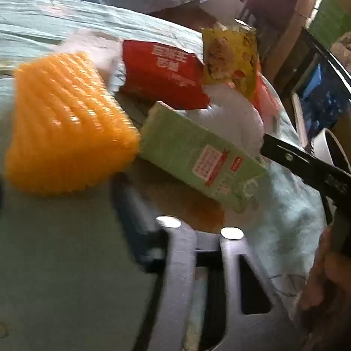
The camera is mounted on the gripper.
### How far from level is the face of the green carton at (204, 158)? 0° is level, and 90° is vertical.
53°

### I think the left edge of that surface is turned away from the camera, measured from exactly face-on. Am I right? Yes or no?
no

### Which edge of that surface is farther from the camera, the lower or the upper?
the lower edge

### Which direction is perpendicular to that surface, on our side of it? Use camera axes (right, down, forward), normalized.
[0.11, 0.30, -0.95]

